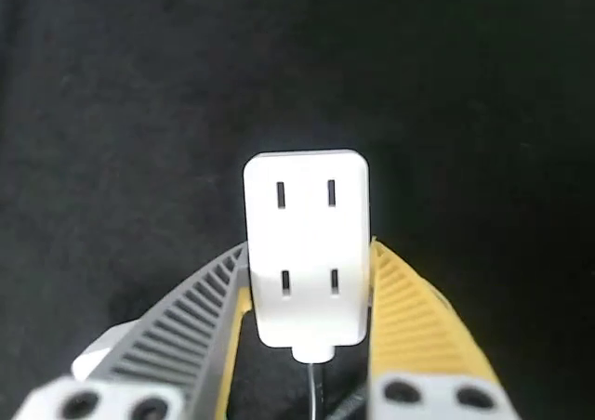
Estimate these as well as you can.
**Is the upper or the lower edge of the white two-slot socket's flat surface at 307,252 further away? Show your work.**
Normal (right, down, forward): x=-0.08, y=0.25, z=-0.96
Result: the lower edge

